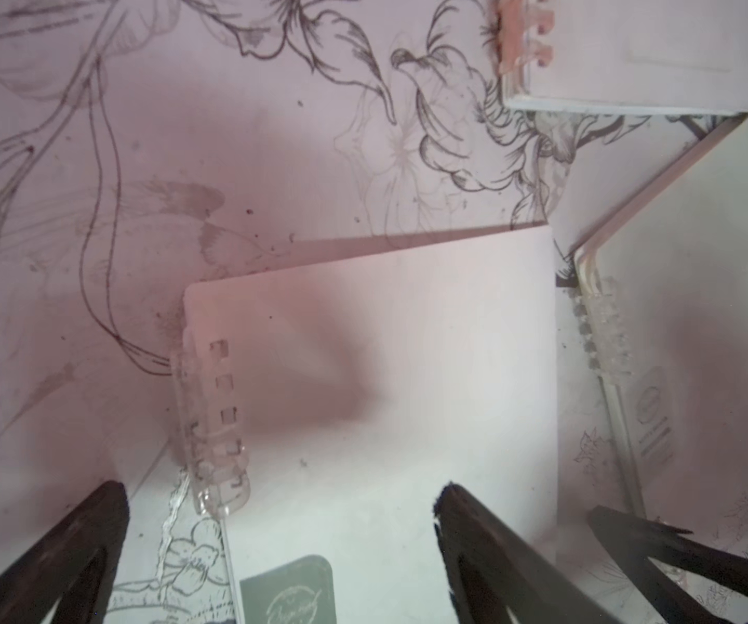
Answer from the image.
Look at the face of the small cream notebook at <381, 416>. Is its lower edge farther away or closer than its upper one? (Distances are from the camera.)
farther away

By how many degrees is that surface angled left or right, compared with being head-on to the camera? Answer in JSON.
{"direction": "right", "degrees": 36}

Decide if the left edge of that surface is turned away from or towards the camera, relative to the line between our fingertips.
towards

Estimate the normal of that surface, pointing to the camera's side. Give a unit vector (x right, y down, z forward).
(0.55, 0.13, -0.83)

